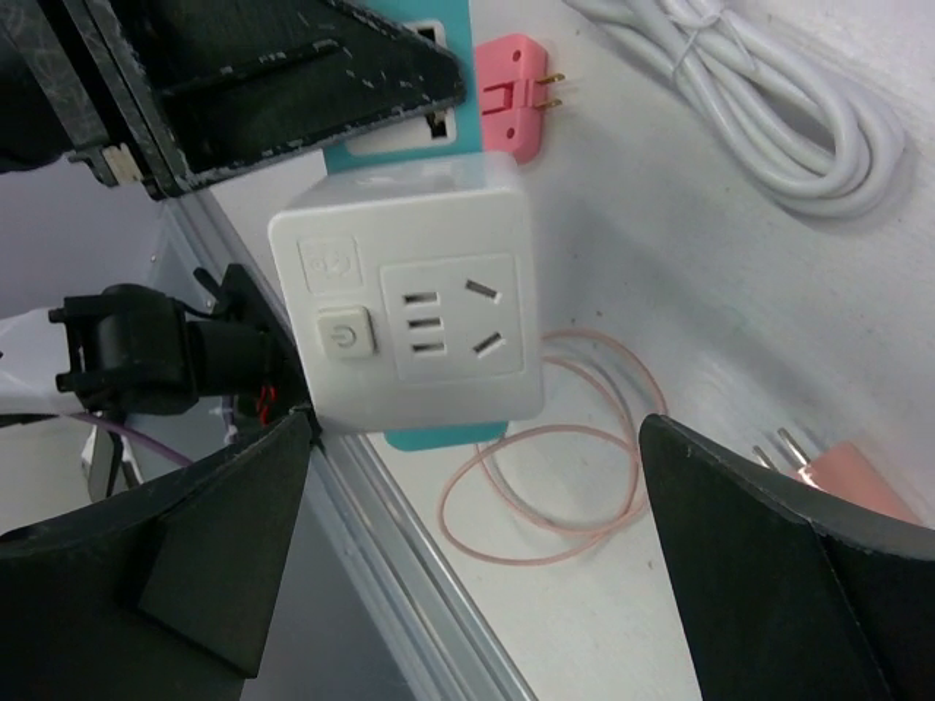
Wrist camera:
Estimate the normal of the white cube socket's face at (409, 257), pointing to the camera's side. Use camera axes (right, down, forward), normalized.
(-0.04, 0.39, -0.92)
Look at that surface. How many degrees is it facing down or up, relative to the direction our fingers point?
up by 26°
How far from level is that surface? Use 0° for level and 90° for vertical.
45°
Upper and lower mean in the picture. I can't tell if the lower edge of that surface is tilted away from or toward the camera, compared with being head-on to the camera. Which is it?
away
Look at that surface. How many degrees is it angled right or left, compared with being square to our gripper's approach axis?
left by 1°
